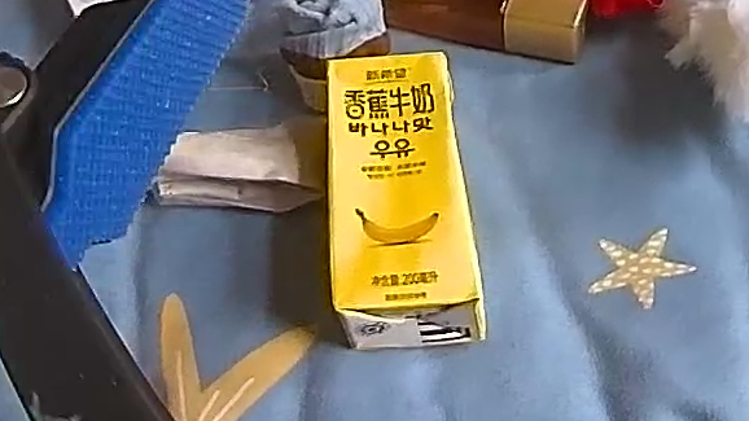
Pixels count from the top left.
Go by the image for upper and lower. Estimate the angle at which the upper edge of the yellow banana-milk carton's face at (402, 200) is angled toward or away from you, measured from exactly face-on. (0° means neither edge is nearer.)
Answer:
Away by 31°.
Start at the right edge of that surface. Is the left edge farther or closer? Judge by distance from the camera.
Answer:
Farther.
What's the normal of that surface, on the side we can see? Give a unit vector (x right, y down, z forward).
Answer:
(-0.18, -0.50, -0.85)
